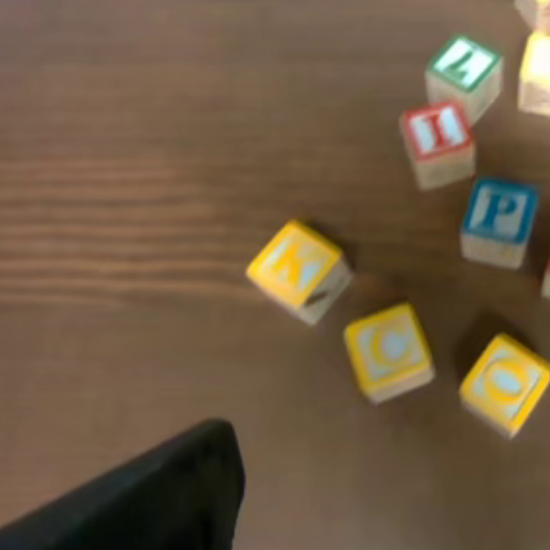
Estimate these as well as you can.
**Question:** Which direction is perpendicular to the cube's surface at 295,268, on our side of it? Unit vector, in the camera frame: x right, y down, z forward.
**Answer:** (-0.29, -0.35, -0.89)

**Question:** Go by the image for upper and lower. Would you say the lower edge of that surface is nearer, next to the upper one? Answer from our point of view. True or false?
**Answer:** True

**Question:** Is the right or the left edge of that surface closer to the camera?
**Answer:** The right edge

